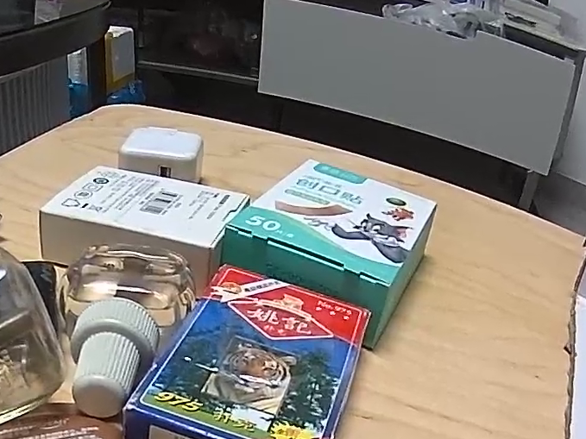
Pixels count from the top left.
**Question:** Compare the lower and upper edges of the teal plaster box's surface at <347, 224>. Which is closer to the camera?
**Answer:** Lower.

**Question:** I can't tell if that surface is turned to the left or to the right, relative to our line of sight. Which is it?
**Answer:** Right.

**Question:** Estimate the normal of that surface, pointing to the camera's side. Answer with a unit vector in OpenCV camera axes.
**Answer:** (0.16, -0.88, -0.44)

